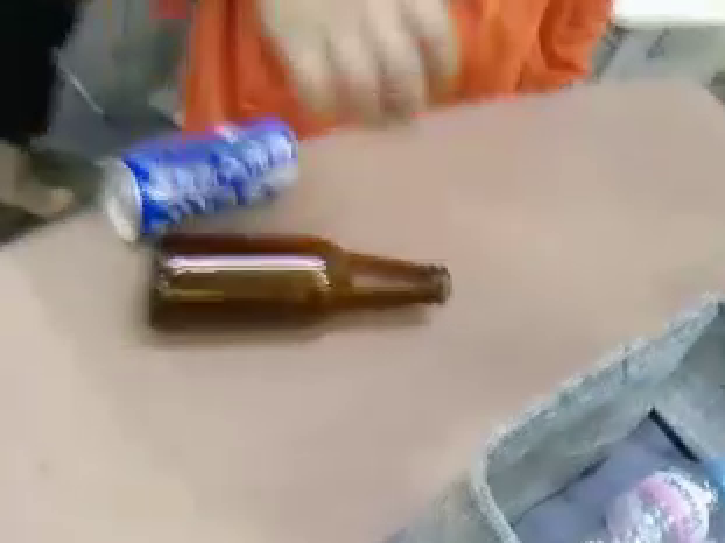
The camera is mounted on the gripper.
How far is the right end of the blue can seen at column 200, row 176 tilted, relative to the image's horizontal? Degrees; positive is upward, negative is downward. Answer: 13
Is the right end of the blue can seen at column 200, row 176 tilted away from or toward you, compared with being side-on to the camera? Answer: away
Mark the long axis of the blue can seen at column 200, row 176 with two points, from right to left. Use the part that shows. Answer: column 298, row 156 and column 104, row 200
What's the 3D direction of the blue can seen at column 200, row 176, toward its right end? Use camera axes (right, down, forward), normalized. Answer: (0.77, -0.19, 0.61)
